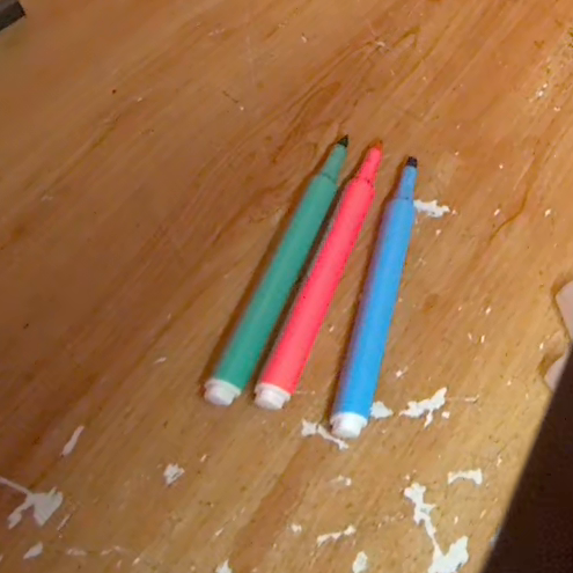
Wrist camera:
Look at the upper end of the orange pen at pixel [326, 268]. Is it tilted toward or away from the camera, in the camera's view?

away

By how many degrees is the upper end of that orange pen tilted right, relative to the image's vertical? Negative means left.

23

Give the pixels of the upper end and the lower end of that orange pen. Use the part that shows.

[379, 146] and [266, 408]

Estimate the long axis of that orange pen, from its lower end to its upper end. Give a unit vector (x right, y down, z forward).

[0.36, -0.87, 0.33]

